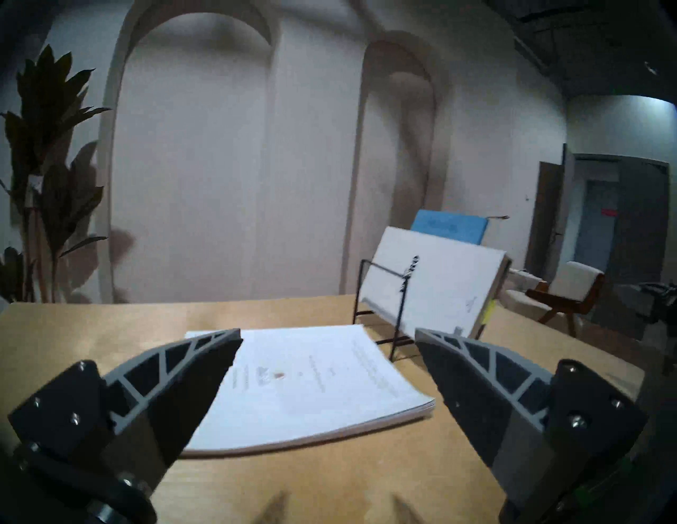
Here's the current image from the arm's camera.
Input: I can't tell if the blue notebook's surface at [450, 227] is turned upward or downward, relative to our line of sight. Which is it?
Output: upward
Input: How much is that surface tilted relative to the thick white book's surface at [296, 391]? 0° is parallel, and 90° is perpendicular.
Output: 67 degrees
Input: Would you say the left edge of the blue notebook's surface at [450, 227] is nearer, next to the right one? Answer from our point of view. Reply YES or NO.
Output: NO
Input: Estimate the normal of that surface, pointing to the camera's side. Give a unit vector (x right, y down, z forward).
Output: x=-0.76, y=-0.35, z=-0.55
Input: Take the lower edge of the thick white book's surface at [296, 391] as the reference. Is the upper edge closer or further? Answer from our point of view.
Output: further
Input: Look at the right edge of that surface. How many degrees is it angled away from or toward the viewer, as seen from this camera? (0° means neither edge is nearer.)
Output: 4 degrees away from the viewer
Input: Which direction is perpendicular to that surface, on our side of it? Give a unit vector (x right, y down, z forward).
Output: x=0.11, y=-0.96, z=-0.24
